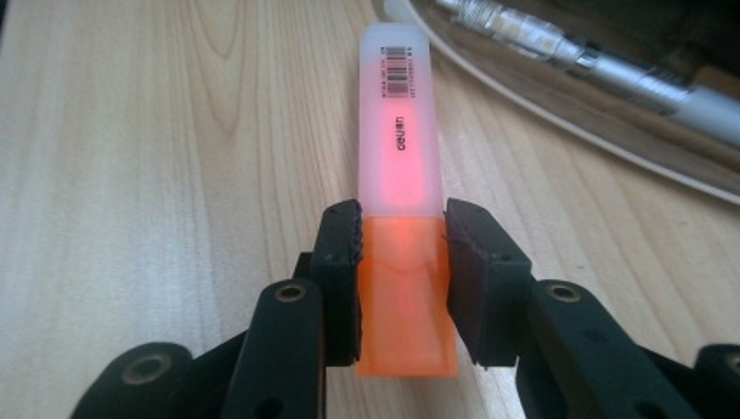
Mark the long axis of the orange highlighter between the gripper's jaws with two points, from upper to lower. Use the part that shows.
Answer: (392, 23) and (409, 376)
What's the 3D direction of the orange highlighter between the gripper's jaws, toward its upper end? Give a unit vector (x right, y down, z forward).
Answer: [0.00, -0.87, 0.49]
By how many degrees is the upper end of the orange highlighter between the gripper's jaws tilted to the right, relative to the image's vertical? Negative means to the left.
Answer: -3
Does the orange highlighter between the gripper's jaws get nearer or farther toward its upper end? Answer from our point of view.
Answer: Farther.
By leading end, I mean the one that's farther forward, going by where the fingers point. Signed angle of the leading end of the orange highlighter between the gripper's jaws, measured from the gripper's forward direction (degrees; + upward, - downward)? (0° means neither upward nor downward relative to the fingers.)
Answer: 43
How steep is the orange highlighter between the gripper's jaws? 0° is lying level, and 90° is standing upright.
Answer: 7°.
